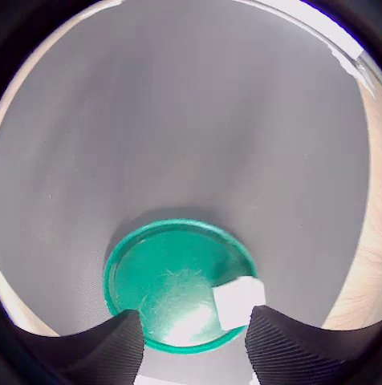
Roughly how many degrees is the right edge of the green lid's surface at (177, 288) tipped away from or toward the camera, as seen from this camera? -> 0°
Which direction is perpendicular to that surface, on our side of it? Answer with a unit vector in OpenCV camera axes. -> [0.05, -0.08, -1.00]
